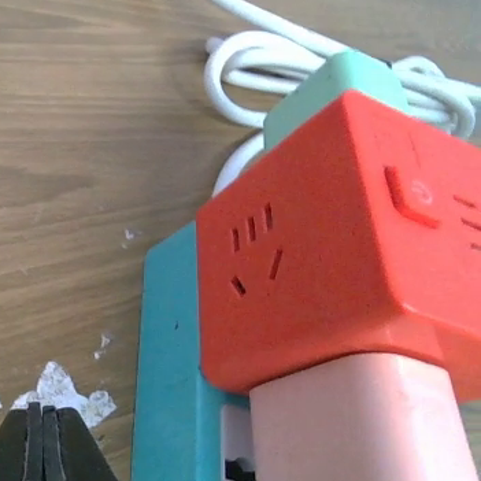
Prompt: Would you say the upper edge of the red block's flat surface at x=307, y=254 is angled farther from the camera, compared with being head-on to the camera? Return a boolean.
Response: true

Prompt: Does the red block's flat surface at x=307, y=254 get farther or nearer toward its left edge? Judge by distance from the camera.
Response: farther

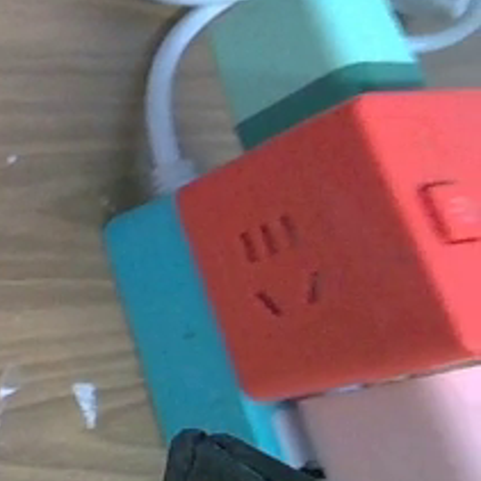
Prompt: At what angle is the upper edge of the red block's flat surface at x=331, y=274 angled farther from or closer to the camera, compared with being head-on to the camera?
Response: 8 deg closer to the camera

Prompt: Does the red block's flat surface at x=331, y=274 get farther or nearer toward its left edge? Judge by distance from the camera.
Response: farther

